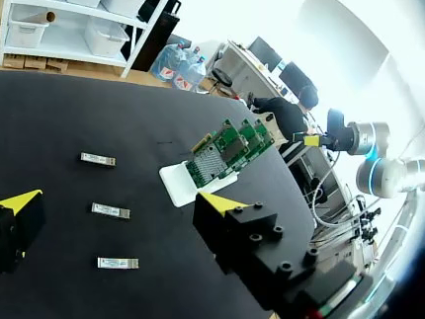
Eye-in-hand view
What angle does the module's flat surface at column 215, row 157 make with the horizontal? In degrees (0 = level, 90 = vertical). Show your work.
Normal (right, down, forward): [-0.50, 0.15, -0.85]
Up: [0.67, -0.53, -0.52]
Result: 88°.
